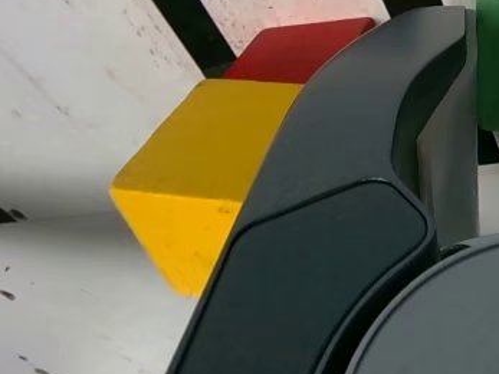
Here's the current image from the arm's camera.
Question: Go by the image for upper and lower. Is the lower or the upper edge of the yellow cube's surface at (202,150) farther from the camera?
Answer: Upper.

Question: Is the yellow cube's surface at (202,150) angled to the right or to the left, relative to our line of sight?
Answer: Left.

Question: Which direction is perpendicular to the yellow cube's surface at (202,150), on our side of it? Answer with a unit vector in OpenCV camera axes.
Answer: x=-0.33, y=-0.65, z=-0.68

